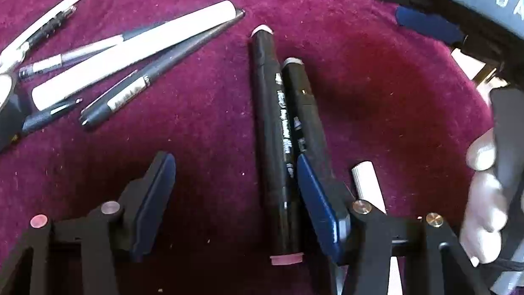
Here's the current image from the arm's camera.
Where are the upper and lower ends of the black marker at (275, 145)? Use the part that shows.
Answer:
(259, 25) and (286, 264)
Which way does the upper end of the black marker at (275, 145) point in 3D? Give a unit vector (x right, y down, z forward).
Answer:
[-0.08, -0.92, 0.39]
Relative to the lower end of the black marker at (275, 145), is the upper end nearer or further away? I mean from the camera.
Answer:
Further away.
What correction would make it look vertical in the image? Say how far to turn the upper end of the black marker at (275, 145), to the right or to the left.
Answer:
Turn it to the right by 6°.
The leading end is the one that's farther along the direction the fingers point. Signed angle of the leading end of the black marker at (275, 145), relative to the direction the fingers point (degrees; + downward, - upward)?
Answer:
-38
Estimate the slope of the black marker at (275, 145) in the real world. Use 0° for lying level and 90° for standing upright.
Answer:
1°.
